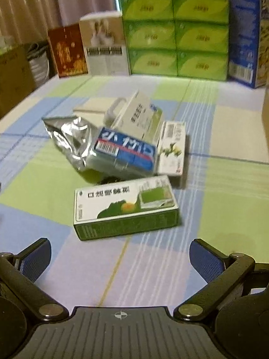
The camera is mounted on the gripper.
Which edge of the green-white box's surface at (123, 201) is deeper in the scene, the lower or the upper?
Upper.
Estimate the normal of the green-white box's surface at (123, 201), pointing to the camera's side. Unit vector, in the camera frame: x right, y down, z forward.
(-0.07, -0.72, -0.69)
